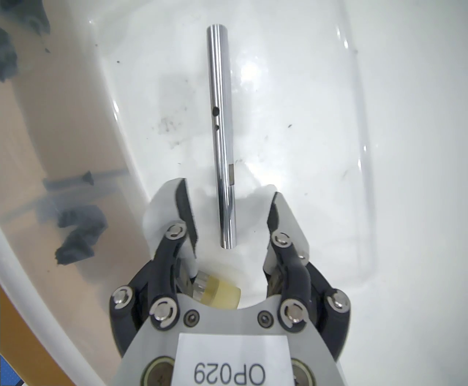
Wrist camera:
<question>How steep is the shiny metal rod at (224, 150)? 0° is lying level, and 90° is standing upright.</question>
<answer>2°</answer>
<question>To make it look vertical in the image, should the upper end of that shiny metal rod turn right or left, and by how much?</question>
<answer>turn it 3° right</answer>
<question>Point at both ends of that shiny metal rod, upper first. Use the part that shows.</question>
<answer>(218, 24) and (228, 248)</answer>
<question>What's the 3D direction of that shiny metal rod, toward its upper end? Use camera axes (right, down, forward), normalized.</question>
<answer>(-0.04, -0.98, -0.20)</answer>
